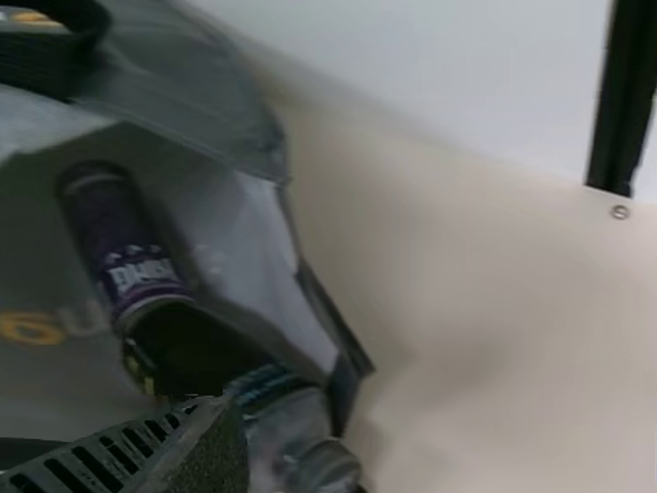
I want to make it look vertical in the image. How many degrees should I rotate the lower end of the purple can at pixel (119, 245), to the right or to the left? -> turn it 23° left
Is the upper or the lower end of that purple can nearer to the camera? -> lower
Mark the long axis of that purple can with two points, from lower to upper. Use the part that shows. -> (152, 322) and (83, 162)
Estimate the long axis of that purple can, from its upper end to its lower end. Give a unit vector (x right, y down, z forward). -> x=0.40, y=0.61, z=-0.69
